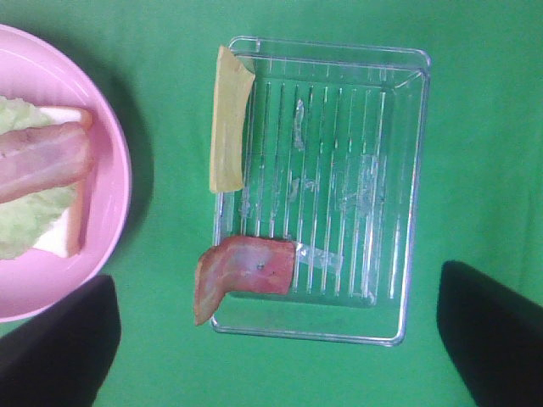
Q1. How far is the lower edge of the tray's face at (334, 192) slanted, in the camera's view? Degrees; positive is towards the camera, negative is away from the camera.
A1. -5

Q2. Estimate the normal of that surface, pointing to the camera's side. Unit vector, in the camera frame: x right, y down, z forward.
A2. [0.02, 0.12, -0.99]

